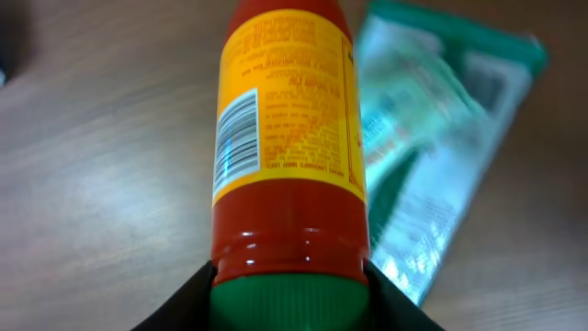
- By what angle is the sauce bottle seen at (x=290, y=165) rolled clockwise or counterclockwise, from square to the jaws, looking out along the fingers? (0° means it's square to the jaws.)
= 5° CCW
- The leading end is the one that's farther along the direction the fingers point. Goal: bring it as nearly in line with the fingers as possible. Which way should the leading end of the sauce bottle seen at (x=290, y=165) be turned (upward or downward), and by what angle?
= turn it 46° down
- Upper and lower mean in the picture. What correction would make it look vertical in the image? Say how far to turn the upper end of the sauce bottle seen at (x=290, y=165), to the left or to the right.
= turn it 3° right
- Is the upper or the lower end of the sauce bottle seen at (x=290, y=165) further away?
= upper
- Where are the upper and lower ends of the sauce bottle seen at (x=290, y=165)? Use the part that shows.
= (x=281, y=0) and (x=299, y=330)
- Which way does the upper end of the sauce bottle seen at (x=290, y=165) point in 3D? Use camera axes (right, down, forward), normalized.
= [-0.05, -0.94, 0.34]
